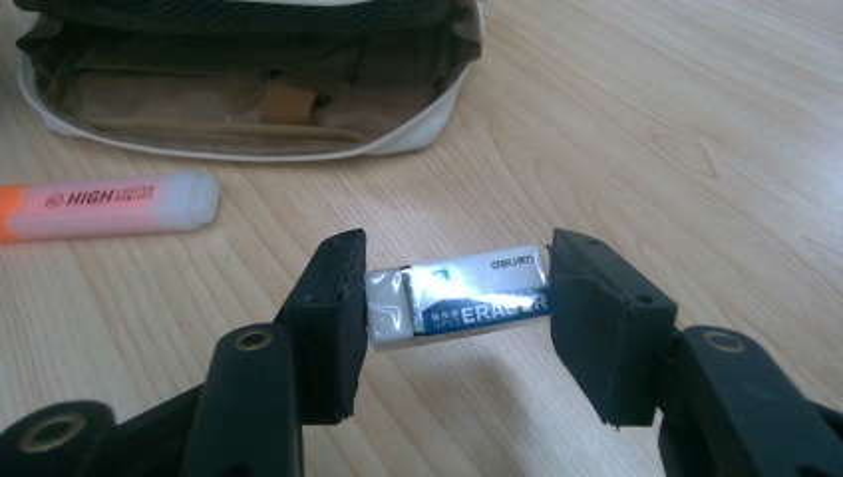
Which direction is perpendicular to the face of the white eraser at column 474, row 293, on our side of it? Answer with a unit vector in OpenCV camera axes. (0.04, -0.29, -0.96)
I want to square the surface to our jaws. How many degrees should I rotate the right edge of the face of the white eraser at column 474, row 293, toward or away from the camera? turn it toward the camera by 2°
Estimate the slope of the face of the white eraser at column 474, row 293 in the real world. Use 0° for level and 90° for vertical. 15°
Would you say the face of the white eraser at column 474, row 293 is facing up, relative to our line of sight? yes
